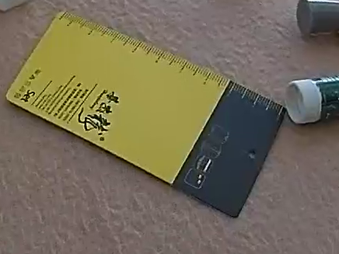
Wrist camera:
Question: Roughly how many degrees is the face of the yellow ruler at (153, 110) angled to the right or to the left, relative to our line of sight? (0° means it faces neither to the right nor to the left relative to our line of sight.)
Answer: 6 degrees to the right

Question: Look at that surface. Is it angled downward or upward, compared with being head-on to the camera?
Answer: upward

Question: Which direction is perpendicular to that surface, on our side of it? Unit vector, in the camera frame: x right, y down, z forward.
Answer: (0.12, -0.53, -0.84)

